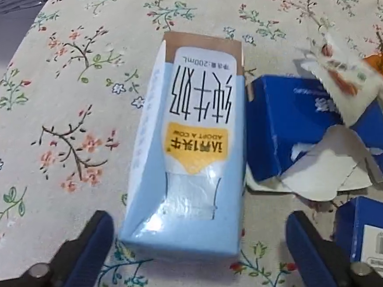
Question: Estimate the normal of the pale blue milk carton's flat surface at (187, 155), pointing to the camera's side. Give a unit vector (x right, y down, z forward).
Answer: (0.10, -0.44, -0.89)

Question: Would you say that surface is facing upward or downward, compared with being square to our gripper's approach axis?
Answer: up

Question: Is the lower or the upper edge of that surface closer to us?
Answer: lower

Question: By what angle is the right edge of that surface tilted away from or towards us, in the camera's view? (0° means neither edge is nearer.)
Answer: 6 degrees away

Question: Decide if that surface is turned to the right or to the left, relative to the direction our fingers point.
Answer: right

